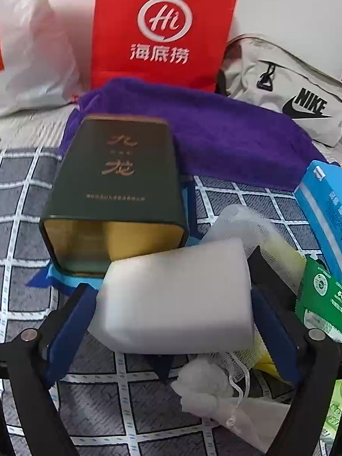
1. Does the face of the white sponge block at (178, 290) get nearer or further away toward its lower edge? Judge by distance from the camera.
nearer
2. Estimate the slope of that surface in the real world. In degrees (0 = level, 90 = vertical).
29°
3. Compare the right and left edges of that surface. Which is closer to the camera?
the right edge
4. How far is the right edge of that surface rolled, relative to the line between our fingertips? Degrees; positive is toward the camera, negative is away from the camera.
19
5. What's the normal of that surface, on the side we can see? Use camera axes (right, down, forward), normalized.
[-0.32, -0.67, -0.67]
